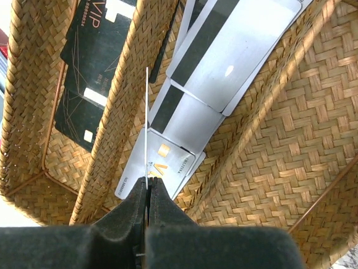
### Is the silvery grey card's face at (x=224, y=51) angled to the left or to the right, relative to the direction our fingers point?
to the left

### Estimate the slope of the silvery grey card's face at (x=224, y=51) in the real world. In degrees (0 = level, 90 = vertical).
2°

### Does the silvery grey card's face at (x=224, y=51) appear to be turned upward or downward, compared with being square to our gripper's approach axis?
upward

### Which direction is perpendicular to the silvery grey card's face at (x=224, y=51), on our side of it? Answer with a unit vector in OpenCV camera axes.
[-0.19, 0.30, -0.94]

